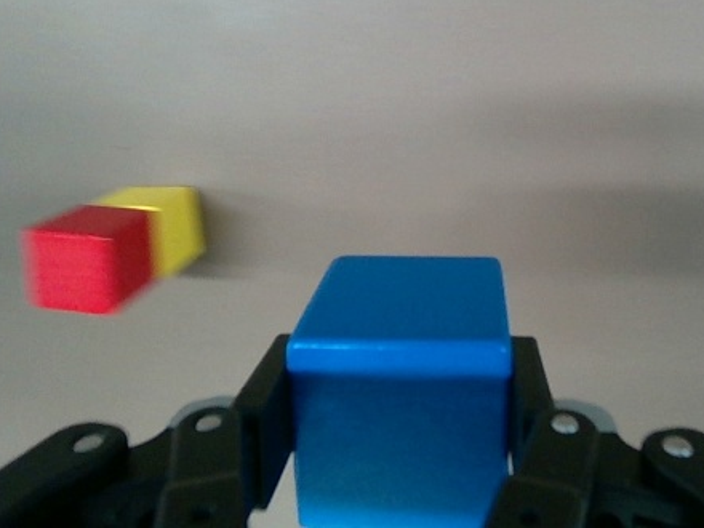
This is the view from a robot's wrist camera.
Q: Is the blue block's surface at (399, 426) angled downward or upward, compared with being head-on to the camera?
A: Down.
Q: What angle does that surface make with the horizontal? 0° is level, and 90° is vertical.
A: 6 deg.
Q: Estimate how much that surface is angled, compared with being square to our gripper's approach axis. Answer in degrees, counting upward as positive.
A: -1
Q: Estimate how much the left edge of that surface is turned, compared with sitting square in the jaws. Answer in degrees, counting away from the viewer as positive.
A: 3
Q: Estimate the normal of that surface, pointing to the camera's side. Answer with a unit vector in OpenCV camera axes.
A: (-0.19, 0.31, -0.93)
